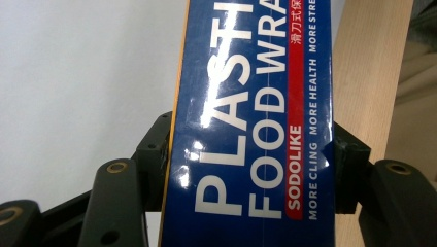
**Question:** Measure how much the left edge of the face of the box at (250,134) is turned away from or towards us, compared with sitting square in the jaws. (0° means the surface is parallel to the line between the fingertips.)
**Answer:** 3 degrees away from us

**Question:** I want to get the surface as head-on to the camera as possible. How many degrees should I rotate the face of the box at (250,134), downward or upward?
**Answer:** Turn it 4 degrees downward

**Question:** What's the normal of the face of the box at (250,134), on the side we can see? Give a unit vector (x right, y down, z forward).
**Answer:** (-0.06, -0.13, -0.99)

